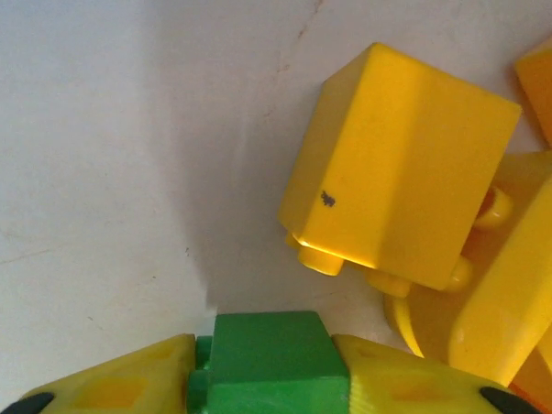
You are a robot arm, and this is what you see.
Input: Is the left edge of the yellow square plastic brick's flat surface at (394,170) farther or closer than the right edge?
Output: closer
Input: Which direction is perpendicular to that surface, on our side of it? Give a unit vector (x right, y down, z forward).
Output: (0.12, 0.12, -0.98)
